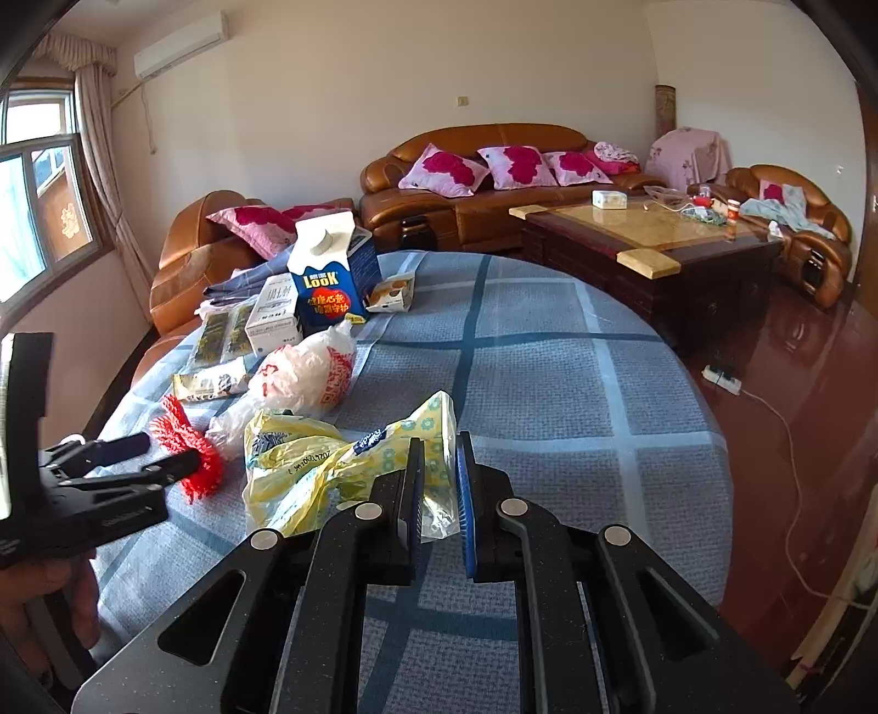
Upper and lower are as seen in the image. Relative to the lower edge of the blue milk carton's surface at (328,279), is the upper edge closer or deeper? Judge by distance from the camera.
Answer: Closer.
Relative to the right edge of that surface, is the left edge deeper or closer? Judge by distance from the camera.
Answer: Deeper.
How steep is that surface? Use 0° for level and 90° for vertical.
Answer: 89 degrees.
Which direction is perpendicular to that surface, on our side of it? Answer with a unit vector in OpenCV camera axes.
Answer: x=-0.17, y=0.59, z=-0.79
